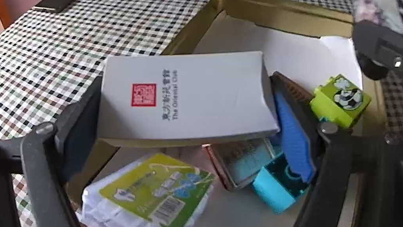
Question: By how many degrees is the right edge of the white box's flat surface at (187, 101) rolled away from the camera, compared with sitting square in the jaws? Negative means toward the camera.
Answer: -4

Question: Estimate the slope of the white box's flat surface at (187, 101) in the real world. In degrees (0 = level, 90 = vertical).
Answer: 21°

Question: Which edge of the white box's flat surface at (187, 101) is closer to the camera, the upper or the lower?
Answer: lower

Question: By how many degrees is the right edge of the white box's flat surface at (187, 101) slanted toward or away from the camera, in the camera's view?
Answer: toward by 4°

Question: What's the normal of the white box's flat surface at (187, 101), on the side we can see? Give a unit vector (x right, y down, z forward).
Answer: x=-0.01, y=-0.26, z=-0.97

